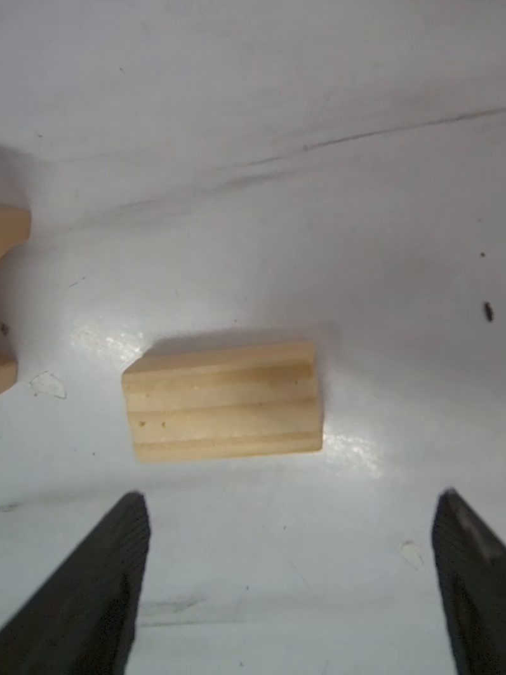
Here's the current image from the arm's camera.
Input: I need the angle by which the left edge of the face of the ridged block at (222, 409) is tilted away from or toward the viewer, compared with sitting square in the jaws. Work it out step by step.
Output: Normal (right, down, forward): [-0.19, 0.31, -0.93]
Line between the fingertips: [1.00, 0.00, -0.07]
Result: 7° away.
